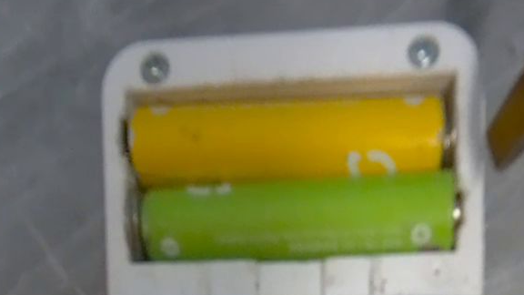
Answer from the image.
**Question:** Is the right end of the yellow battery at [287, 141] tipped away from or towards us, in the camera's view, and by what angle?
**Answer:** 6° towards

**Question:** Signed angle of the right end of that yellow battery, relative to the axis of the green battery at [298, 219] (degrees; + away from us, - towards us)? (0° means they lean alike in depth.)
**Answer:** 2

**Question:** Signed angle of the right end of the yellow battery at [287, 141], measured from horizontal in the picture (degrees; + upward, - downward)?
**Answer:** 2

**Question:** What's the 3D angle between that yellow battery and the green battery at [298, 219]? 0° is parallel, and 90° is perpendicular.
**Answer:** 3°

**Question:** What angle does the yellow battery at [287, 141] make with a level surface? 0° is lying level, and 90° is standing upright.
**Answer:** 10°

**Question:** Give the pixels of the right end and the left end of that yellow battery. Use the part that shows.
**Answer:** [445, 135] and [128, 146]

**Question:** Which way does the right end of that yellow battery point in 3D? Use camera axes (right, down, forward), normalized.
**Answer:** (0.99, -0.04, -0.13)

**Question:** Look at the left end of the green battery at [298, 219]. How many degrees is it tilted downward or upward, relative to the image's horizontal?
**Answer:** 3° down

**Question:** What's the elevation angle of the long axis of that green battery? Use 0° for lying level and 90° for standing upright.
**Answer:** 8°

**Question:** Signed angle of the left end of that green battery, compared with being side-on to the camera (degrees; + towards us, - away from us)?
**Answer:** -7

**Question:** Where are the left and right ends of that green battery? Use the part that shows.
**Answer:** [140, 229] and [458, 210]

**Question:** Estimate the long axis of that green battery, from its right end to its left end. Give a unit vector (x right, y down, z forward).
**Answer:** (-0.98, 0.07, 0.16)

